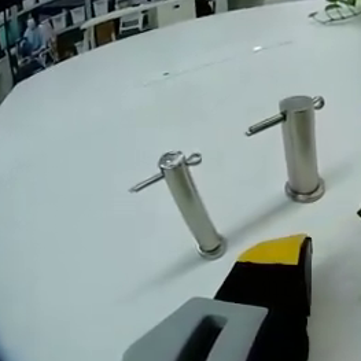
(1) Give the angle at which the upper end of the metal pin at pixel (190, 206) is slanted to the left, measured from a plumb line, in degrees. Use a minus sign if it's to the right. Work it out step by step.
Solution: Ends: upper (168, 152); lower (218, 257)
Axis, lower to upper (right, down, forward): x=-0.32, y=-0.75, z=-0.57
Up: x=-0.31, y=-0.75, z=-0.58
Result: 1
